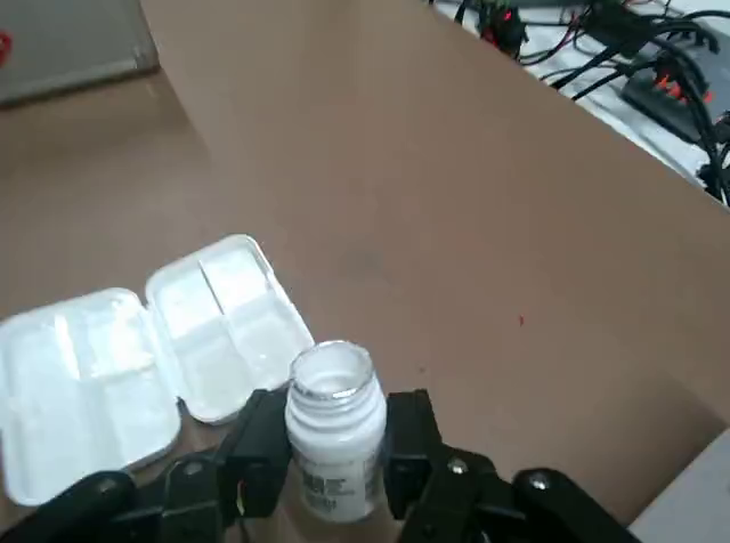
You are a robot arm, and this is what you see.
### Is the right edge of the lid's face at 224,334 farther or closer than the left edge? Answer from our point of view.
closer

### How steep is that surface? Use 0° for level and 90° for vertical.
7 degrees

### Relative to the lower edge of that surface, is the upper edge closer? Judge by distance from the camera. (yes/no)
no

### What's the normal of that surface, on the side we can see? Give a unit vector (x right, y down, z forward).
x=-0.08, y=-0.58, z=-0.81

